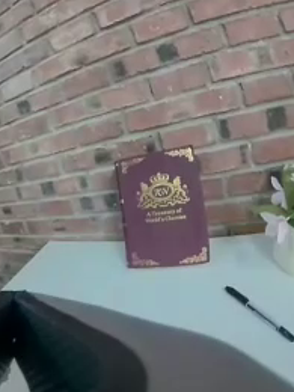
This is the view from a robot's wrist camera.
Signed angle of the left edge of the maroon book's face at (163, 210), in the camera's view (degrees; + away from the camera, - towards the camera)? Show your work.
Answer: Normal (right, down, forward): [-0.09, -0.06, -0.99]
Result: 1
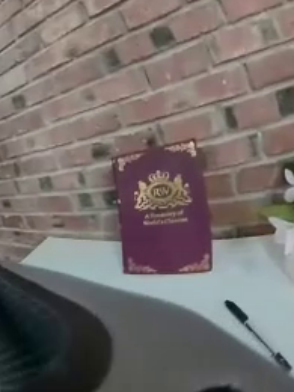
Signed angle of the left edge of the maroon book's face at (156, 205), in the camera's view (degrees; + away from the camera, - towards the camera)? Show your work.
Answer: Normal (right, down, forward): [-0.16, 0.00, -0.99]
Result: 7
